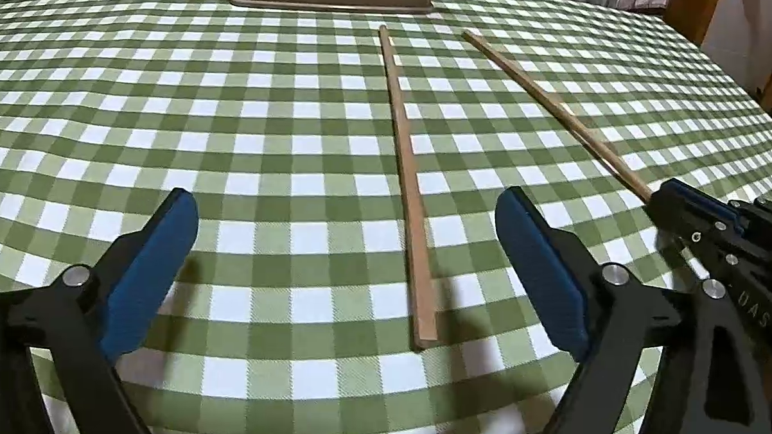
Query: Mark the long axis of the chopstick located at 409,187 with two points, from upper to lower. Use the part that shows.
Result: 384,24 and 427,347
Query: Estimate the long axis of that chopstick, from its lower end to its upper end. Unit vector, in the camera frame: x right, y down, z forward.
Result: x=-0.06, y=-0.79, z=0.61
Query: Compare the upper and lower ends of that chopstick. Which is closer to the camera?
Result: Lower.
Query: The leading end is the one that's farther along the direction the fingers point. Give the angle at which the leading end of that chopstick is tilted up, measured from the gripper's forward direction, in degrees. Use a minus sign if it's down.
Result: 18
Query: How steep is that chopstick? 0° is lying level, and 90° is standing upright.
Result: 1°.
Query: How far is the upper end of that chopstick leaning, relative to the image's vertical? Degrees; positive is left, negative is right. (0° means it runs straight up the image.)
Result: 8
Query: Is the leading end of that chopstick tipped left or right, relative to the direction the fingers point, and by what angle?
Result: 1° right.
